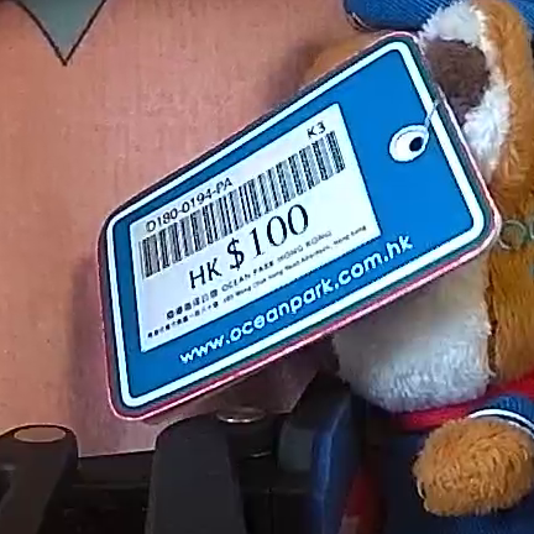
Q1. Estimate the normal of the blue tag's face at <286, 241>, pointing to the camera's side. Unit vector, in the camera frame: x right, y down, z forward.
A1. [-0.56, -0.33, -0.76]

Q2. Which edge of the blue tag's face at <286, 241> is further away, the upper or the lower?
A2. upper

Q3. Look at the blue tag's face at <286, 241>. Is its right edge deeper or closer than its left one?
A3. closer

